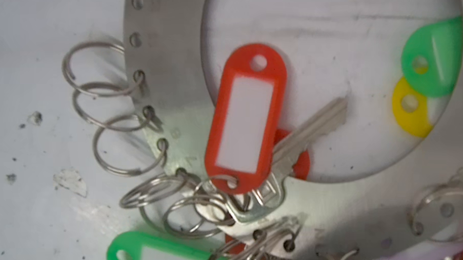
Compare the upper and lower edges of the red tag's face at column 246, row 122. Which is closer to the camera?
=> Lower
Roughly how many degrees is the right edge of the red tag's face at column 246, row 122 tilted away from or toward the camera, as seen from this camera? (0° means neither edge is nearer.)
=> 5 degrees toward
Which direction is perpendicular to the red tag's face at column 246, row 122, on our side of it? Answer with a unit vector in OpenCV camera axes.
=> x=-0.13, y=-0.21, z=-0.97
